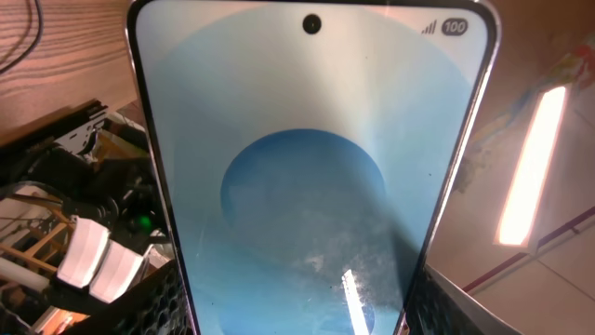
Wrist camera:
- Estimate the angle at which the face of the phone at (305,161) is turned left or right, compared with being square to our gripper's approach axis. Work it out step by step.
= Normal (right, down, forward): [-0.02, 0.40, -0.91]
Fingers: [0.01, -0.44, 0.90]
Result: 1° left.
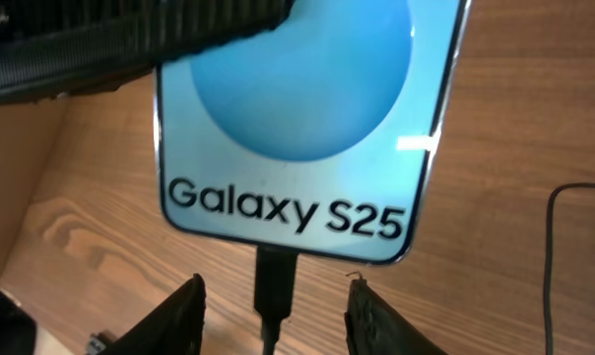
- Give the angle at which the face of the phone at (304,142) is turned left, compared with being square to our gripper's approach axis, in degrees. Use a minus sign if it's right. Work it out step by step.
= Normal (right, down, forward): [-0.12, 0.23, -0.96]
Fingers: [-0.05, -0.42, 0.91]
Result: 10
